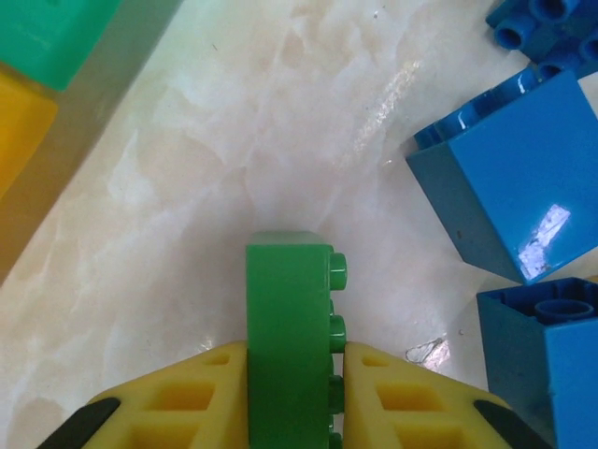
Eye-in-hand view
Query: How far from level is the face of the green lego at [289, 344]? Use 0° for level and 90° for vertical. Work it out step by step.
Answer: Normal (right, down, forward): (-0.01, 0.01, -1.00)
Up: (0.01, 0.07, -1.00)
Result: 3°
